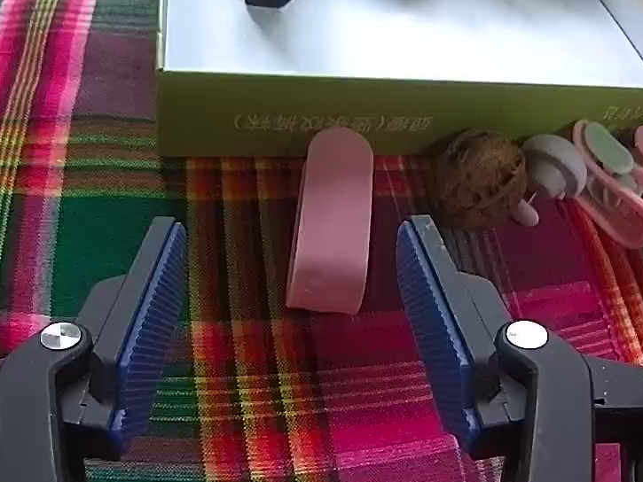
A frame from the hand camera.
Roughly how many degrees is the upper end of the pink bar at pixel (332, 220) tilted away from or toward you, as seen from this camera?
22° away
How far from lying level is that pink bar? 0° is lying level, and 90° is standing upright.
9°
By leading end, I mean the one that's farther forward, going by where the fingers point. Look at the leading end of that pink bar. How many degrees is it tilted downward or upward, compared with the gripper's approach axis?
41° up
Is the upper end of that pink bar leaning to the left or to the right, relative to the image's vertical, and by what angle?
3° right
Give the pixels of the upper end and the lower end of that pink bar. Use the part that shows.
(336, 126) and (327, 313)
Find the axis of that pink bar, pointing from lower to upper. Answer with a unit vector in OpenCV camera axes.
x=0.05, y=-0.95, z=0.32
